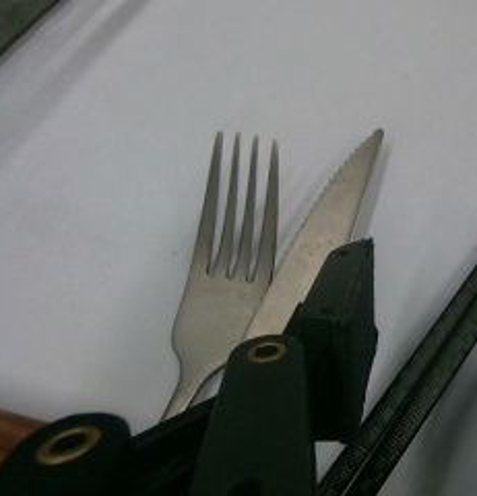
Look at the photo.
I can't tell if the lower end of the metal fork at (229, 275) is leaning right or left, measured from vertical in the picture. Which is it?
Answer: Left.
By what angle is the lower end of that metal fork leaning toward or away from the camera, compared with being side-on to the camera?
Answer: 25° toward.
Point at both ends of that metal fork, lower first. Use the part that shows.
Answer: (172, 420) and (281, 146)
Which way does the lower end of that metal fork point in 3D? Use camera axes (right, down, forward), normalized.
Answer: [-0.32, 0.84, -0.44]
